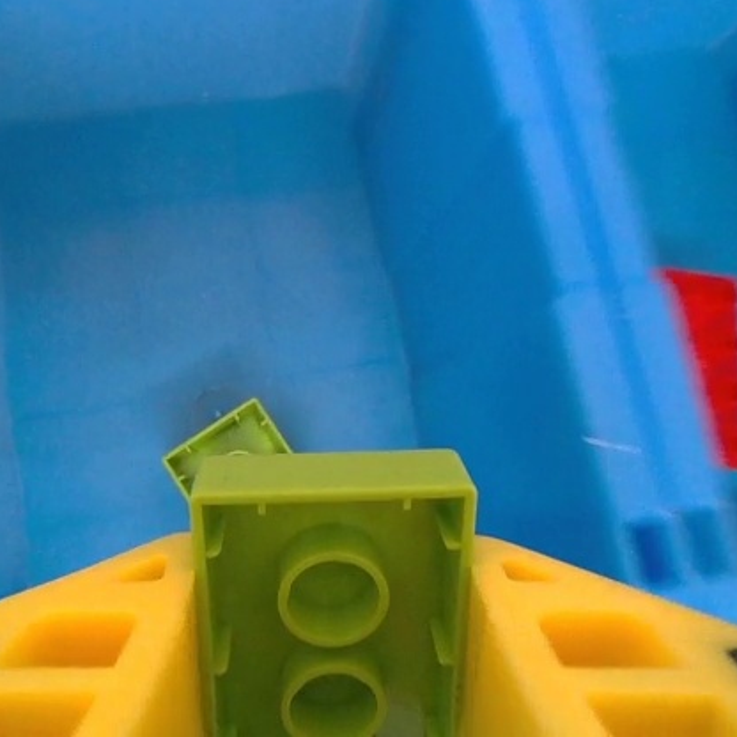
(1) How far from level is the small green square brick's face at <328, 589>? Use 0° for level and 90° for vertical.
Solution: 24 deg
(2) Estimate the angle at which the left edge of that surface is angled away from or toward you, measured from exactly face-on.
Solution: 4 deg toward
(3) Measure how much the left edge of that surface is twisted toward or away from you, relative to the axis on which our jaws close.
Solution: 4 deg toward
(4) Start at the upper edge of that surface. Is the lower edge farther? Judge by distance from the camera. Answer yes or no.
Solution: Yes
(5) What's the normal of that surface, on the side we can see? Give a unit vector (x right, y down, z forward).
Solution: [0.11, 0.26, -0.96]
